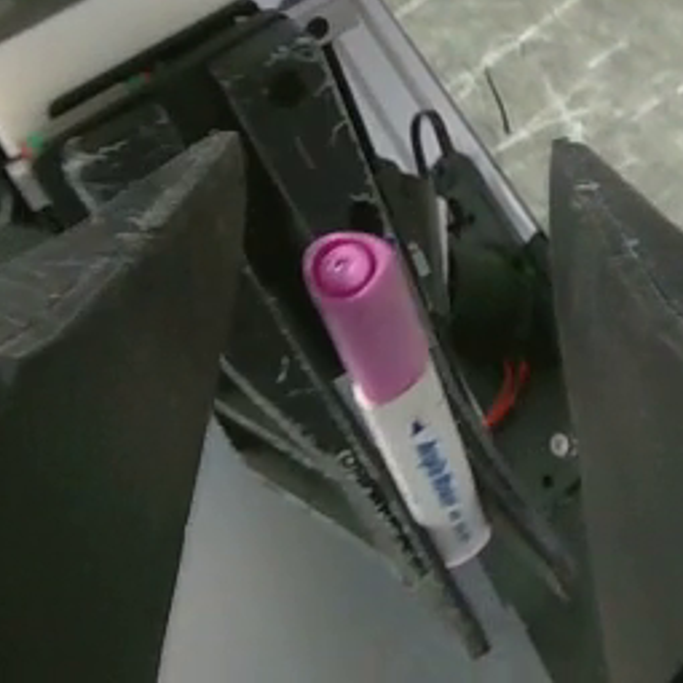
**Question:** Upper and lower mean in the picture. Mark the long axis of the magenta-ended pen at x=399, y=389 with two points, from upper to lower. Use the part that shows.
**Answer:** x=336, y=232 and x=466, y=561

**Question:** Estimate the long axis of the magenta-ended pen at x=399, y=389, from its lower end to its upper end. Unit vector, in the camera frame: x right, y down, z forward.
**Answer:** (-0.22, -0.46, -0.86)

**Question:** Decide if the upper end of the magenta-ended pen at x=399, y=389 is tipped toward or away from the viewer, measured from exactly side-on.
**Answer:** toward

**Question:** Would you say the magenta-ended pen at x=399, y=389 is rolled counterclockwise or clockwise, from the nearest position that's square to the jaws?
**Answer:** CCW

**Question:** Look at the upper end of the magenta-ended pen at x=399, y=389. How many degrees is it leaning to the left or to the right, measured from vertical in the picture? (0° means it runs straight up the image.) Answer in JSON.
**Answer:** {"direction": "left", "degrees": 22}

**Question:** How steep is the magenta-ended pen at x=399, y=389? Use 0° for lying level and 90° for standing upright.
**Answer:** 52°

